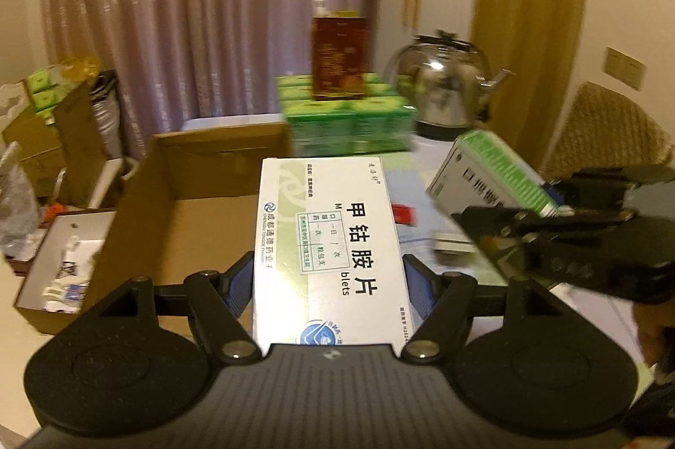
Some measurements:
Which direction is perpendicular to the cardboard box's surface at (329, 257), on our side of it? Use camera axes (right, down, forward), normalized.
[0.03, -0.50, -0.87]
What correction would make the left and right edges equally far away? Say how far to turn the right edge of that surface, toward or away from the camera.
0 deg.
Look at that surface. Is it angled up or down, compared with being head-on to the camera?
Up.
